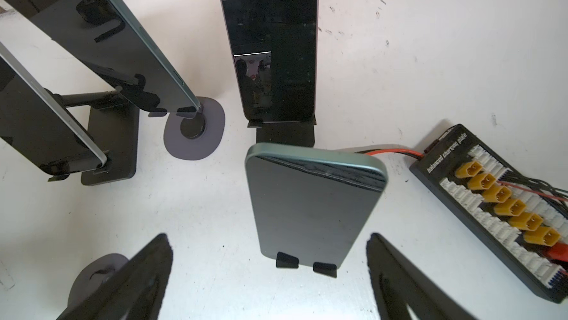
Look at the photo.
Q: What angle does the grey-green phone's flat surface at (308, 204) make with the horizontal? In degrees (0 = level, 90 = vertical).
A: 62 deg
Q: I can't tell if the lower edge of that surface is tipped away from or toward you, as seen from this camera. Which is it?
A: away
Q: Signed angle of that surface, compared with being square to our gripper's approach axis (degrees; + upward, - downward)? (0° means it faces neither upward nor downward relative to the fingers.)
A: -17
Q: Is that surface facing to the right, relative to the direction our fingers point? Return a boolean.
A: false
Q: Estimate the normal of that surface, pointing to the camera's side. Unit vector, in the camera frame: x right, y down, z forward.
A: [-0.14, 0.78, -0.61]
